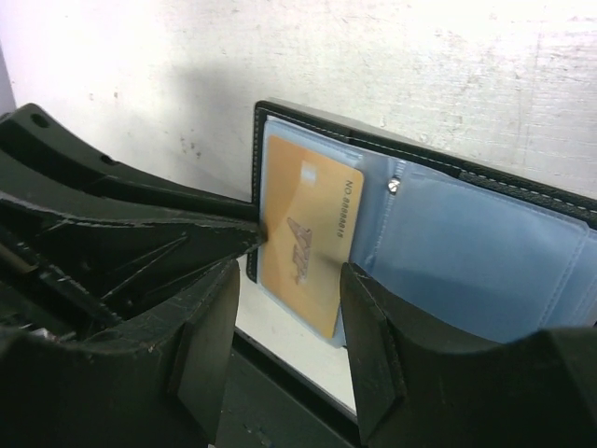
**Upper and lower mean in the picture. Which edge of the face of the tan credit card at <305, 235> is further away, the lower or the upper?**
Lower

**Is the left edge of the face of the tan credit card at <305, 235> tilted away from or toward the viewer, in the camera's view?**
Away

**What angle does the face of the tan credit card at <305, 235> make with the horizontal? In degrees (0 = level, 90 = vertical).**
2°

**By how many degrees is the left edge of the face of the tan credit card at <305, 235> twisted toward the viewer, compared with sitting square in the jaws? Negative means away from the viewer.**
-44

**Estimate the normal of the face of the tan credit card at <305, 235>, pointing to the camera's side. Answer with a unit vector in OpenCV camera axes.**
(-0.69, 0.27, -0.67)

